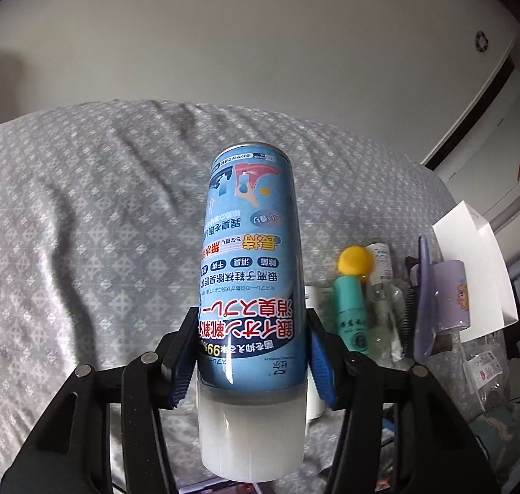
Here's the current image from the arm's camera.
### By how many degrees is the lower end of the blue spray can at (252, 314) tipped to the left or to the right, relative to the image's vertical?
0°

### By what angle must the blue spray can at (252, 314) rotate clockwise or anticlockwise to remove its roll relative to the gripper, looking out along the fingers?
0°

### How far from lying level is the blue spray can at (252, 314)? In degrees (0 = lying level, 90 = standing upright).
8°

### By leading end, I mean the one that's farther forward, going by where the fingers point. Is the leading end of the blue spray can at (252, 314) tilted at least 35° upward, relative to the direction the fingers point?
Yep

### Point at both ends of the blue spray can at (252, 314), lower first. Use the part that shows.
(251, 481) and (252, 142)

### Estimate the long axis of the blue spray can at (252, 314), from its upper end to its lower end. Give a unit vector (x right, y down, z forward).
[0.01, 0.94, -0.33]

